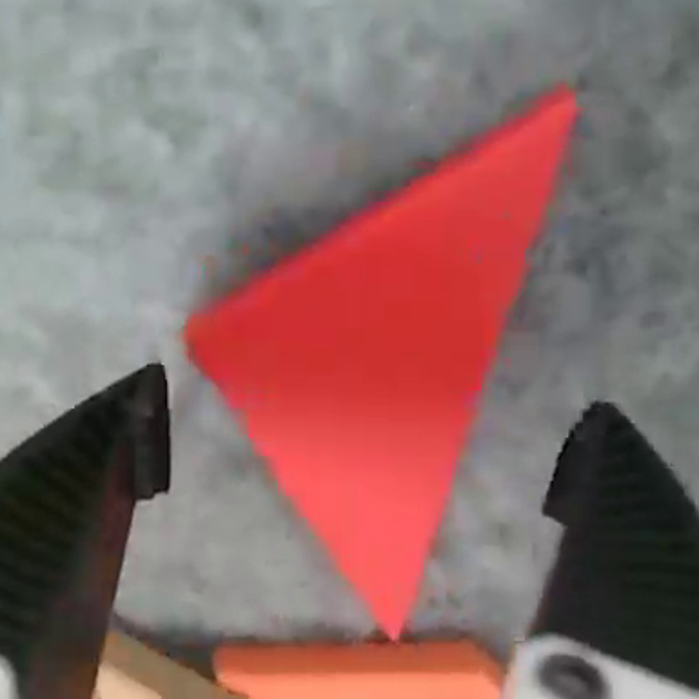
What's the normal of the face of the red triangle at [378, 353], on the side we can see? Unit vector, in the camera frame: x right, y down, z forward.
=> x=0.14, y=0.37, z=-0.92
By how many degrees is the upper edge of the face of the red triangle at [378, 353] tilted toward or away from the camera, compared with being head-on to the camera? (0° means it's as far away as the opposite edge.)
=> 22° toward the camera
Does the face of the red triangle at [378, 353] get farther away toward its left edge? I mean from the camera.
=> no
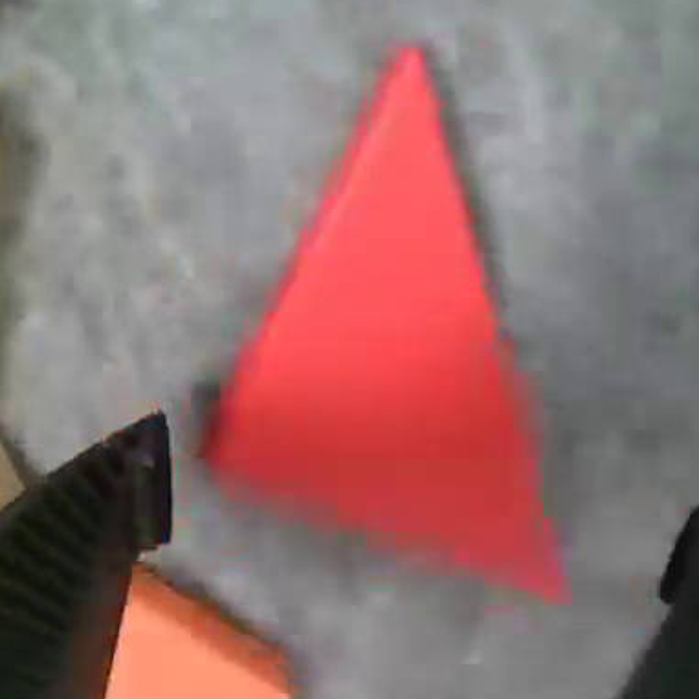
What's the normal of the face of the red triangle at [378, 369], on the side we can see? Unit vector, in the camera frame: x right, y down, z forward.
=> x=0.19, y=0.41, z=-0.89
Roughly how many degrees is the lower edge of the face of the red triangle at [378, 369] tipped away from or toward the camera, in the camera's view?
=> 26° away from the camera
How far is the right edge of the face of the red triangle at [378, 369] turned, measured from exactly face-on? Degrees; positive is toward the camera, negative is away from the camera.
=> -14
